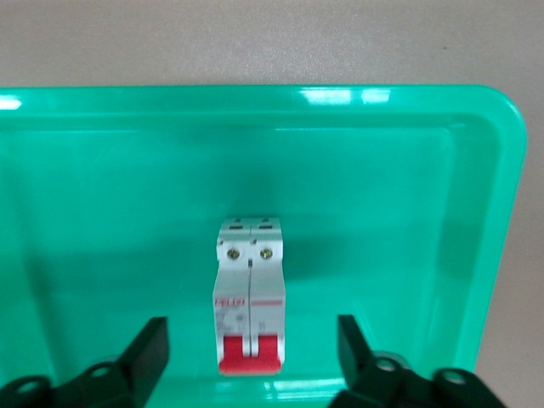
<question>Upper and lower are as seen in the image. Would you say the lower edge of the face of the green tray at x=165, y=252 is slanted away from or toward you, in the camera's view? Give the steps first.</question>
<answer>Normal (right, down, forward): (0.03, 0.31, -0.95)
Result: away</answer>
